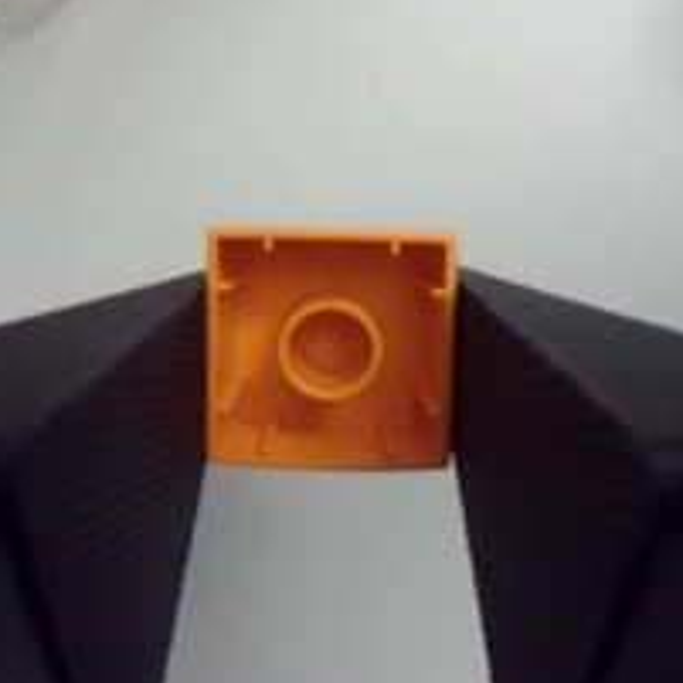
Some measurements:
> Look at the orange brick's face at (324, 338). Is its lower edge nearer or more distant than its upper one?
more distant
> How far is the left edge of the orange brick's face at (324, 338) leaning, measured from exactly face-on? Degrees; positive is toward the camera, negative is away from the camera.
-4
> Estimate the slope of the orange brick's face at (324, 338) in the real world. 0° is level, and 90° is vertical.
5 deg
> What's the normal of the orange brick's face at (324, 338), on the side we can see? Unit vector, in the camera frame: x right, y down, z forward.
x=-0.04, y=0.18, z=-0.98
